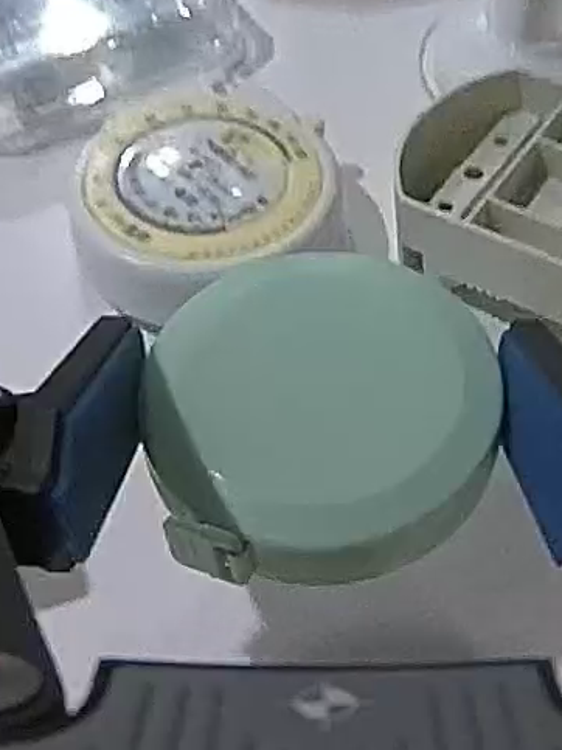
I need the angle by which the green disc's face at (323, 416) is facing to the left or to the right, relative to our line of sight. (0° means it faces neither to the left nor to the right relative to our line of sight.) to the left by 4°
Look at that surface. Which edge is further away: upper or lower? the upper edge
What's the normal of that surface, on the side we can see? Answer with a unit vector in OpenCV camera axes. [-0.08, -0.53, -0.84]
